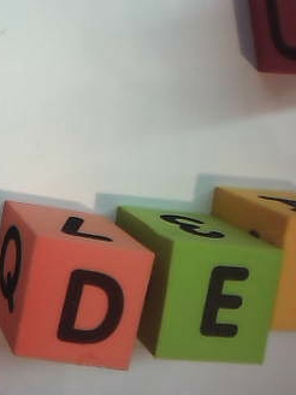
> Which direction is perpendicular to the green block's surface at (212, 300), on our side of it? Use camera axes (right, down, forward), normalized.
[0.45, 0.25, -0.86]
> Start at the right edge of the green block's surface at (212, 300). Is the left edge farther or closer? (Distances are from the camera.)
Closer
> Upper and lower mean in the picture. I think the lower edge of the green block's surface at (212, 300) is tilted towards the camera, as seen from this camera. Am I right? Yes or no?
No
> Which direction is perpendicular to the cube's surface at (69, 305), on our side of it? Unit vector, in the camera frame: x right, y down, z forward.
[0.45, 0.24, -0.86]
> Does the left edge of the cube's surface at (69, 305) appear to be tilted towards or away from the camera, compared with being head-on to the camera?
Towards the camera
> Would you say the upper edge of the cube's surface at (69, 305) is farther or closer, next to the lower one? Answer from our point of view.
Closer
